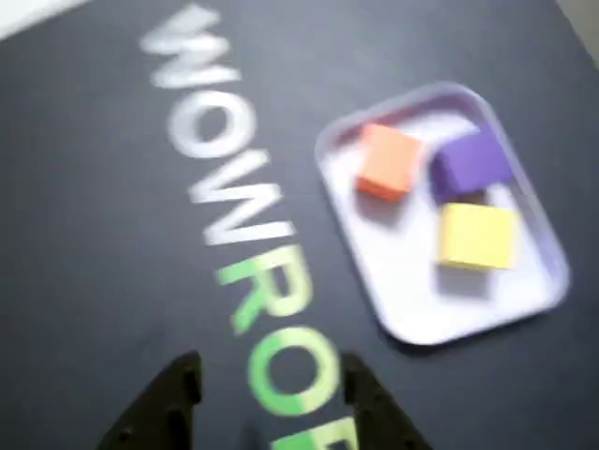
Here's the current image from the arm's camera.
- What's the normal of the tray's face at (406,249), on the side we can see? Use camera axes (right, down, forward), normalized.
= x=-0.07, y=-0.15, z=-0.99
